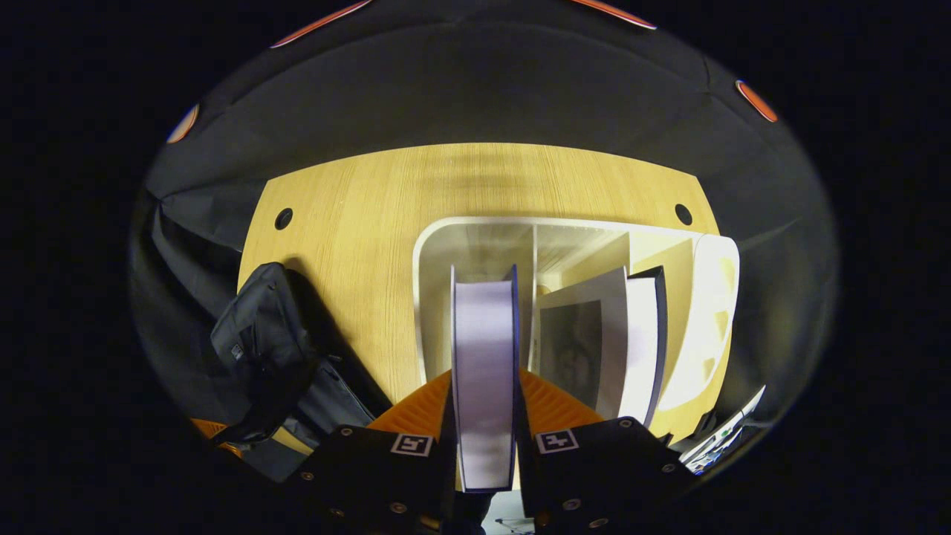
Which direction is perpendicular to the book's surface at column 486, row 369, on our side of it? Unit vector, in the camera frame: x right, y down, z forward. x=-0.02, y=-0.39, z=-0.92
